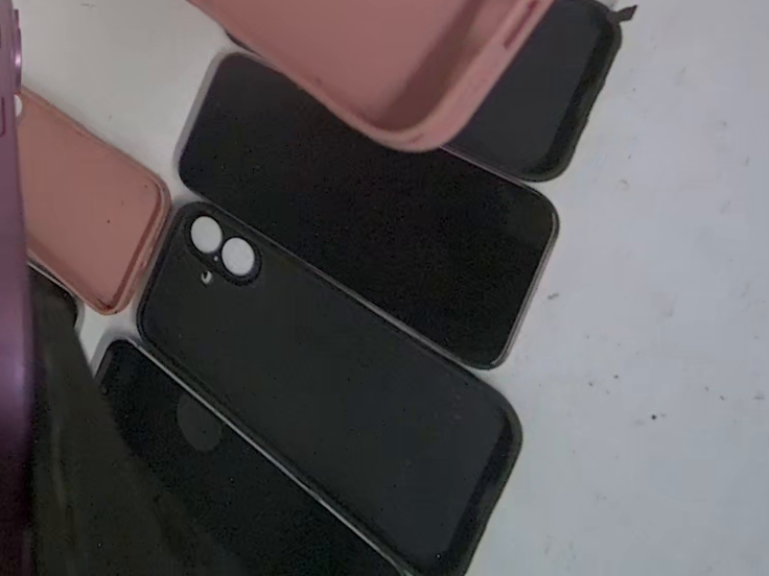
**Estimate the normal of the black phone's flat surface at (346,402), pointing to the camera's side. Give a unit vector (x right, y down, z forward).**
[-0.17, 0.09, -0.98]

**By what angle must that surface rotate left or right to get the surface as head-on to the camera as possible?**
turn it 13° right

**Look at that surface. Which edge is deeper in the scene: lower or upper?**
the lower edge

